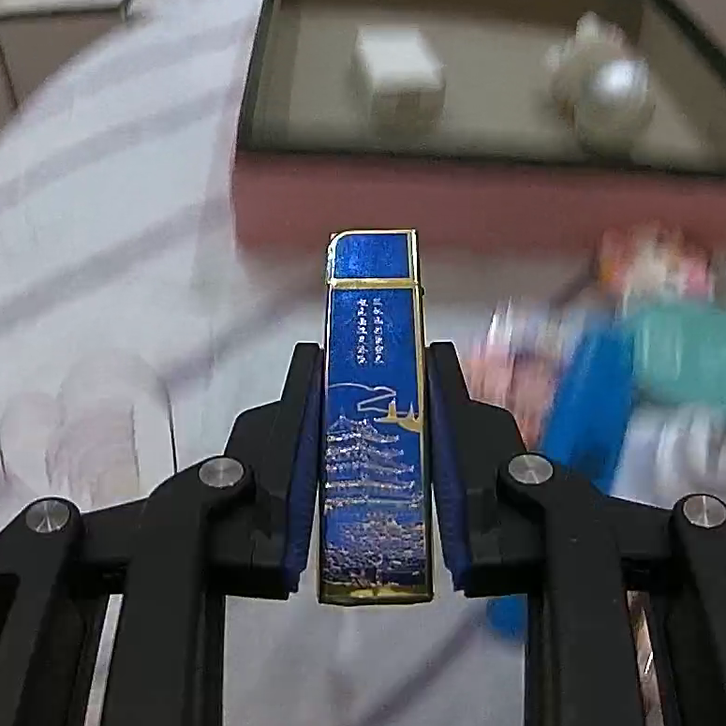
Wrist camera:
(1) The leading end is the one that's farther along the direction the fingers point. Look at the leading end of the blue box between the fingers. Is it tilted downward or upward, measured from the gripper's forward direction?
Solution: Upward.
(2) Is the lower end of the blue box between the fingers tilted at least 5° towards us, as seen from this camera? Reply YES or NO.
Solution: YES
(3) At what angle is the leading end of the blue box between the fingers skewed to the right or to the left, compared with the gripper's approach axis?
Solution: 0°.
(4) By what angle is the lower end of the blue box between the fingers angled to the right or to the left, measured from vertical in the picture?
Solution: 0°.
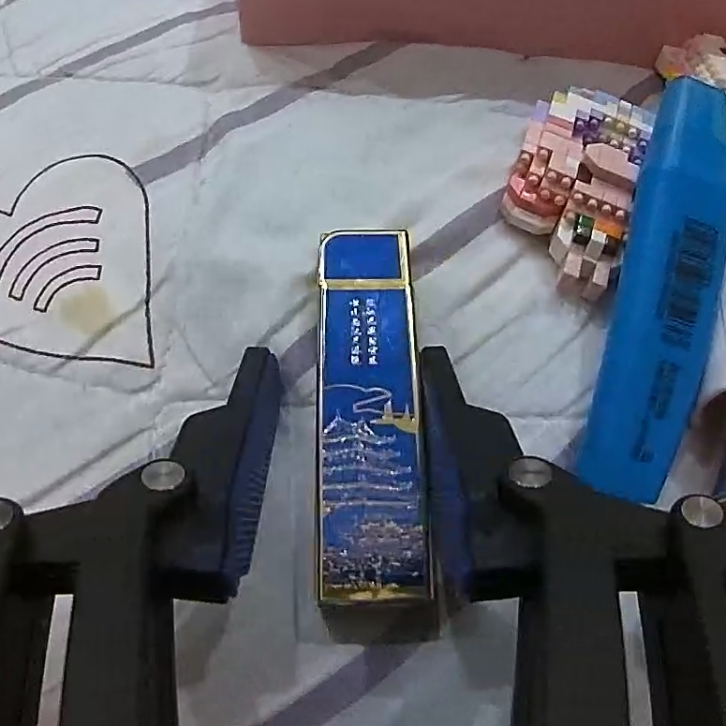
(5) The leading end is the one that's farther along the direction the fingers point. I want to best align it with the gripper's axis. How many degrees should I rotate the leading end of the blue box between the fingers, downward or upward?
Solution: Turn it 36° downward.
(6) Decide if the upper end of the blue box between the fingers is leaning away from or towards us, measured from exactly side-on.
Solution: Away from us.
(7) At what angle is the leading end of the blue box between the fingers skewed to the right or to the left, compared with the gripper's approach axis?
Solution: 0°.
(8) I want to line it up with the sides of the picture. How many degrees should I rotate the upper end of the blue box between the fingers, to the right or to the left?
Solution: Turn it 1° to the right.
